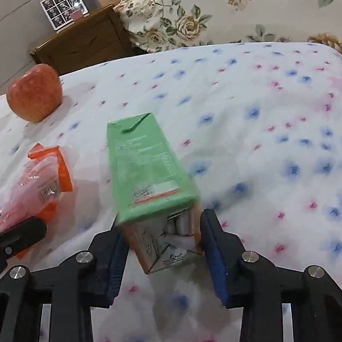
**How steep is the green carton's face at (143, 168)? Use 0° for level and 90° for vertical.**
16 deg

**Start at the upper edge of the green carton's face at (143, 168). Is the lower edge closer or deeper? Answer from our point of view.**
closer

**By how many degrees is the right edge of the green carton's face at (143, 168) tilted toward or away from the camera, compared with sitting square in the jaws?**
9 deg toward

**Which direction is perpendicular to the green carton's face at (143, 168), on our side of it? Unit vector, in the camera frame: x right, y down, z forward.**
x=-0.14, y=-0.76, z=-0.64

